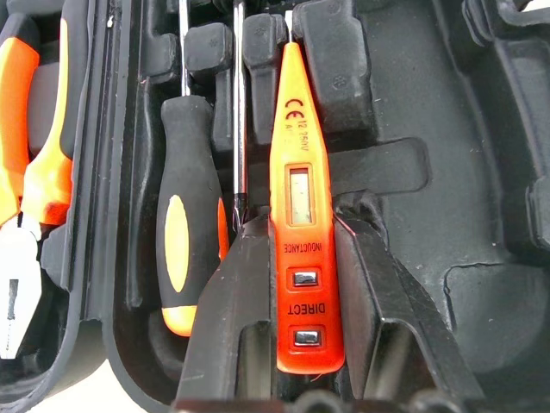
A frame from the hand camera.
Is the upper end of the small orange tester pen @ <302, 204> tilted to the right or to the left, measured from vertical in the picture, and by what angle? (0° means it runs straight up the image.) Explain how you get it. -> Ends: upper <290, 34>; lower <314, 373>
Result: to the left by 4 degrees
